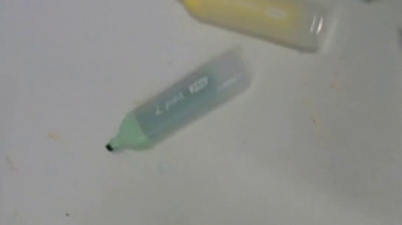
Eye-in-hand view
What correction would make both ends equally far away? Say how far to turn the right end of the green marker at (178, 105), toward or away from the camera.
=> Turn it 21 degrees away from the camera.
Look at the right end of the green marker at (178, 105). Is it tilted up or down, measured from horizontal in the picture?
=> Up.
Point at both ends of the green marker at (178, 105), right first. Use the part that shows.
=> (248, 63) and (107, 149)
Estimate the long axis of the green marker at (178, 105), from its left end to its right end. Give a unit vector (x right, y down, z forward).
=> x=0.81, y=-0.49, z=-0.31
